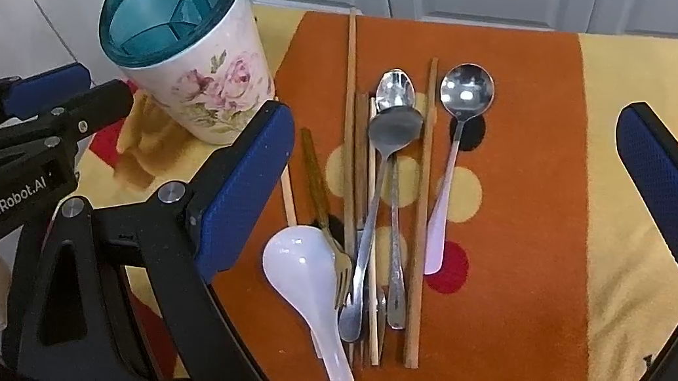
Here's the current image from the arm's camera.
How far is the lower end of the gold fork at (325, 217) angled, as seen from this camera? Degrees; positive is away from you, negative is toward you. -26
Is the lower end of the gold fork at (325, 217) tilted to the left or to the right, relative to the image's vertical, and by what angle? 16 degrees right
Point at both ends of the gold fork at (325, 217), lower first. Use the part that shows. (354, 304) and (302, 128)
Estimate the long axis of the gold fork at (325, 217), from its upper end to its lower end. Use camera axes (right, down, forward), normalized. [0.23, 0.85, -0.47]
